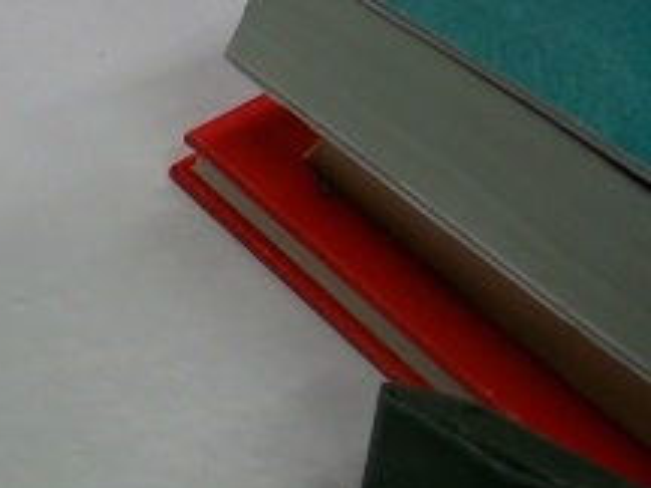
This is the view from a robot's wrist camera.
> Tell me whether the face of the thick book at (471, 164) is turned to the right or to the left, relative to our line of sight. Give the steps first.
Normal (right, down, forward): [-0.55, 0.37, -0.75]
Result: Left
